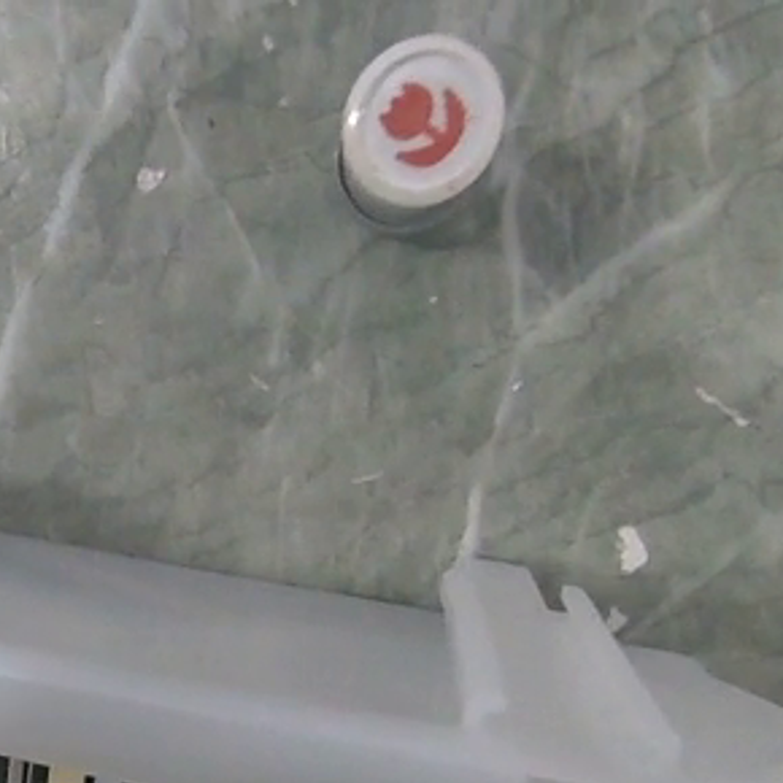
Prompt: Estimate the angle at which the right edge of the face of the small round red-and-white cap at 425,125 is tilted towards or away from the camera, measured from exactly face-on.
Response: away by 4°

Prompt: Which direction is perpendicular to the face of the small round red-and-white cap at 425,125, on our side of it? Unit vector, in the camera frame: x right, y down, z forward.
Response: x=0.06, y=0.08, z=-1.00

